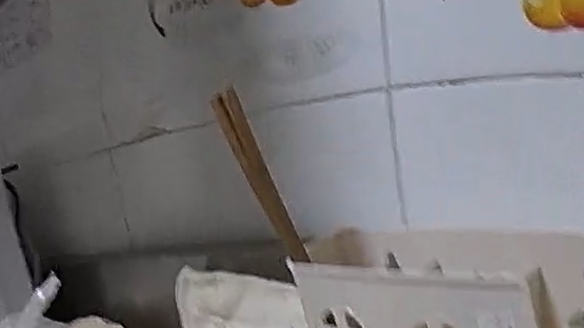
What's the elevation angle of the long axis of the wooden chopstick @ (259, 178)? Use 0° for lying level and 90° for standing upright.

75 degrees

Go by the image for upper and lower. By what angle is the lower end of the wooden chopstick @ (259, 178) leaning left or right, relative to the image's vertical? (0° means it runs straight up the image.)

Right by 26 degrees

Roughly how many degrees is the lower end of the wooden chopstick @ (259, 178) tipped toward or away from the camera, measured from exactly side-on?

Away by 7 degrees

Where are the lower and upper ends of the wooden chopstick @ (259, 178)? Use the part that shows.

(303, 264) and (219, 92)

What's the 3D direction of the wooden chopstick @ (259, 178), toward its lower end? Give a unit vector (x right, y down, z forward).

(0.44, 0.89, 0.13)

